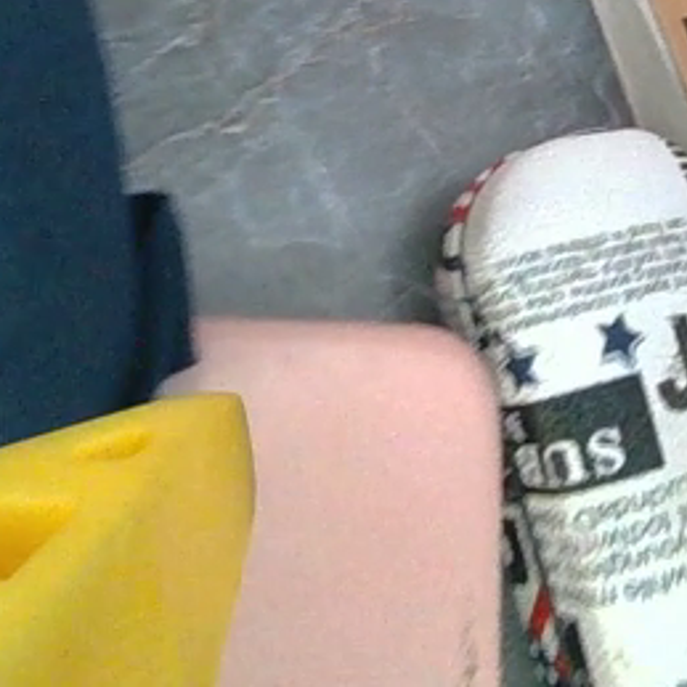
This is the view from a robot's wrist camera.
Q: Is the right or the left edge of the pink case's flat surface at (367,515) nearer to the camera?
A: Left.
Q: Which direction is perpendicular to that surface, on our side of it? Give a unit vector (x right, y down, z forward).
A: [0.23, -0.06, -0.97]
